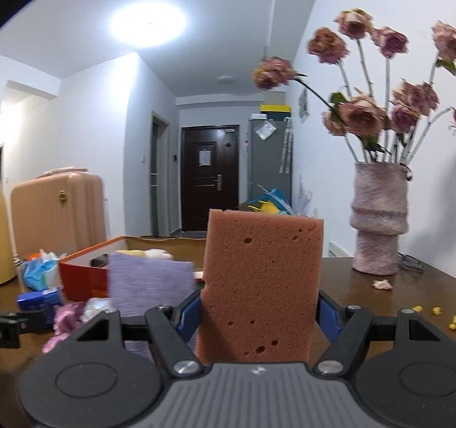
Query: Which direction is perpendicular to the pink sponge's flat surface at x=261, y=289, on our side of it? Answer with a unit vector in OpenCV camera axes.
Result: (-0.17, -0.22, -0.96)
